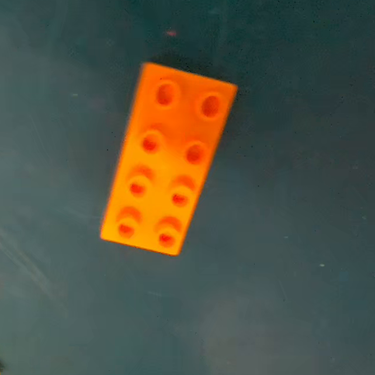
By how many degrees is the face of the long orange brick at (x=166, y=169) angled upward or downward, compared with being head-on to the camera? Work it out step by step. Normal (right, down, forward): x=0.22, y=0.25, z=-0.94
Result: 13° downward
